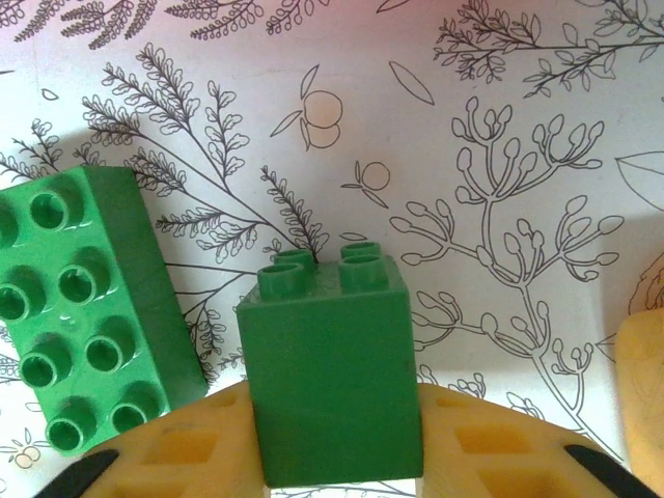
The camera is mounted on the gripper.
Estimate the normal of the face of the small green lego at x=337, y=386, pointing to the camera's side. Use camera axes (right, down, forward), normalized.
x=-0.06, y=0.16, z=-0.99
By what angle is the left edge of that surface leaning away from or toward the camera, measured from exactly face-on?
away by 3°
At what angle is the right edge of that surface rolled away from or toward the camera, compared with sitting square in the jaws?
toward by 3°
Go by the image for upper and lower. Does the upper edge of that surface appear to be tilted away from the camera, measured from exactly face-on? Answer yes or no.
no
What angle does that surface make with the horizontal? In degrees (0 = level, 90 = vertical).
1°
